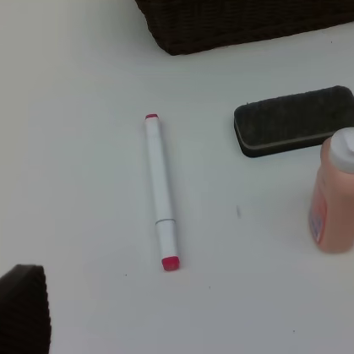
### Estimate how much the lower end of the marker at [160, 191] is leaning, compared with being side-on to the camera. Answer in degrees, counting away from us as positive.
-36

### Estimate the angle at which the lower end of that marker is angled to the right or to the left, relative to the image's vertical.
to the right by 7°

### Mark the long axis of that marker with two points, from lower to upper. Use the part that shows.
[171, 270] and [150, 114]

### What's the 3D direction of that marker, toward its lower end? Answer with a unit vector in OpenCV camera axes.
[0.13, 0.80, -0.59]

